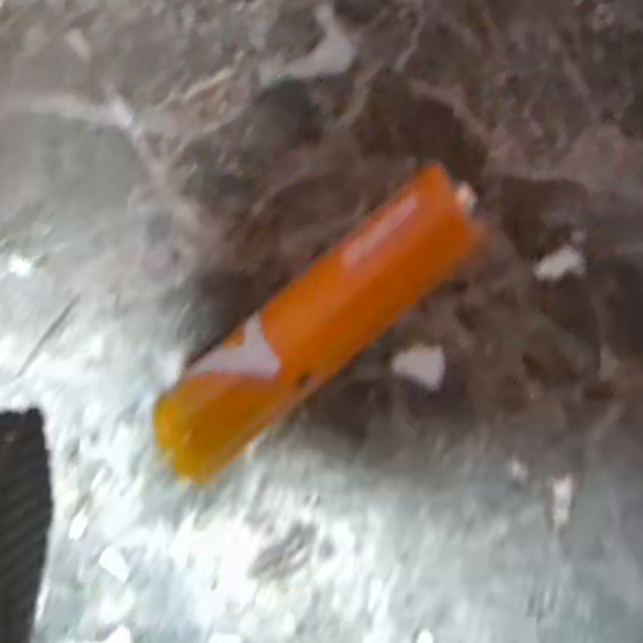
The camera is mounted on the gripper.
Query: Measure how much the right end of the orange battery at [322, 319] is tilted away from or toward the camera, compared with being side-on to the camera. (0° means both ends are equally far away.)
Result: toward by 16°
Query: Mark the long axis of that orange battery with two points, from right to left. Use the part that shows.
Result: [467, 195] and [164, 455]
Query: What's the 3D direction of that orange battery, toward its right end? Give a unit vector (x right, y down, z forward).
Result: [0.77, -0.57, -0.28]
